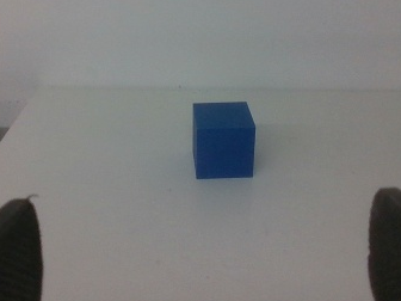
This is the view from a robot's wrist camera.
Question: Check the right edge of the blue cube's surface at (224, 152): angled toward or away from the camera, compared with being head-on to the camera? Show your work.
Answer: Normal (right, down, forward): (0.11, 0.61, -0.78)
Result: away from the camera

